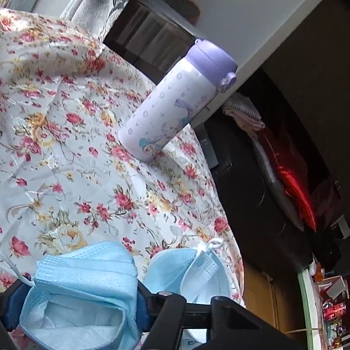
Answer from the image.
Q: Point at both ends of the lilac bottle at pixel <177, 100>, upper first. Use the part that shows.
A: <224, 50> and <129, 152>
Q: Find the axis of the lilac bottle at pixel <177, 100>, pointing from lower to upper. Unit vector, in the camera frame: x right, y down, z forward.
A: x=0.70, y=-0.60, z=-0.40
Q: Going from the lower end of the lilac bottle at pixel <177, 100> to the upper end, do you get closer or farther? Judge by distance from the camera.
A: closer
